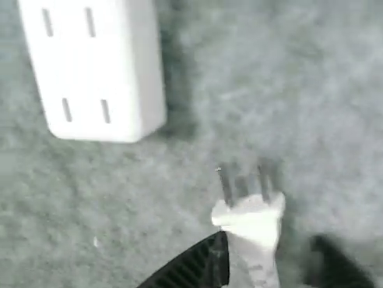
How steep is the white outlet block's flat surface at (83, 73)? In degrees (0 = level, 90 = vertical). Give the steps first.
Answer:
Normal (right, down, forward): [-0.24, 0.32, -0.92]
Up: [-0.26, 0.36, -0.90]
Result: 3 degrees
